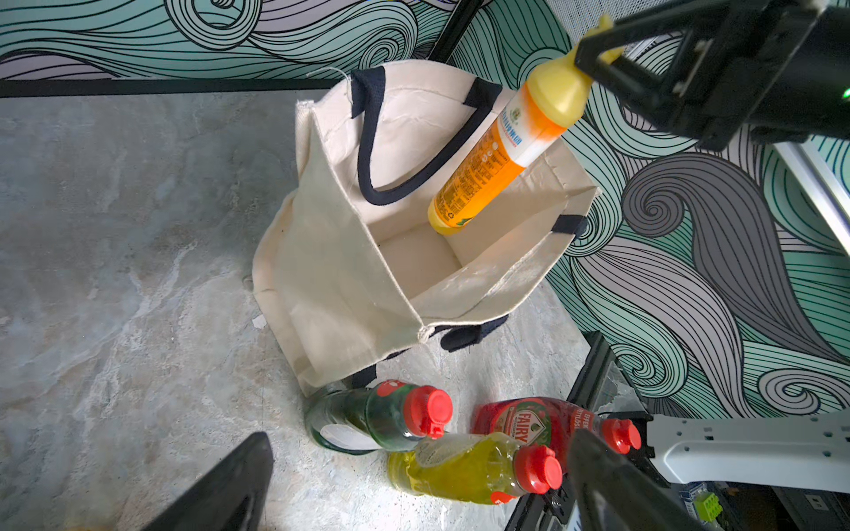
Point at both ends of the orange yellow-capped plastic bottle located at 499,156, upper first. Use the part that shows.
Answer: 585,61 and 434,229
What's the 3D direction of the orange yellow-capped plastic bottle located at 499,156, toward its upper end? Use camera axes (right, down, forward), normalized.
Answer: [0.44, -0.40, -0.80]
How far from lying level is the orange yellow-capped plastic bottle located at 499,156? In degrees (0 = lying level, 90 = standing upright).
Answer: 84°
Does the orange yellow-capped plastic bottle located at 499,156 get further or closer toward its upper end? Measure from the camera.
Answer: closer
